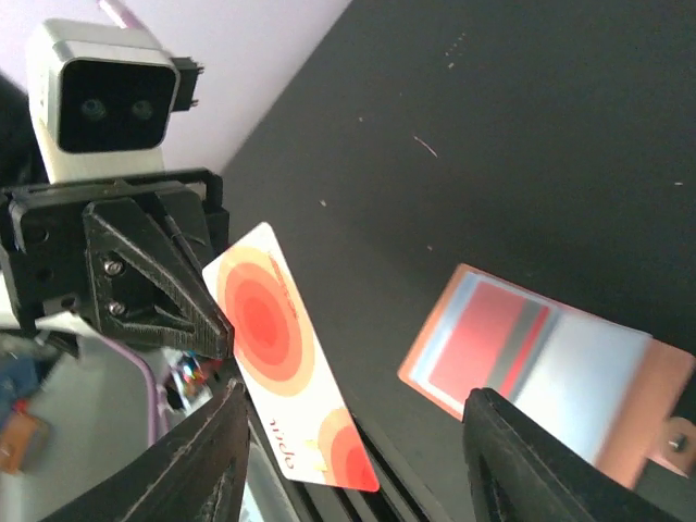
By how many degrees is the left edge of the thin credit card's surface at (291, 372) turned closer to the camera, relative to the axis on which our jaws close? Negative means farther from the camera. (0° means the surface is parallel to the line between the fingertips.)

-41

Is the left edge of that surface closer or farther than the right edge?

Farther.

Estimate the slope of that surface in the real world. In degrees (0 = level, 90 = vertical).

37°.

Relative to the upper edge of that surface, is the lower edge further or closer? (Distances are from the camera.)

Further.

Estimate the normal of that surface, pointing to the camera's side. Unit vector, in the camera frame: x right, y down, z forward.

[-0.67, 0.23, -0.71]

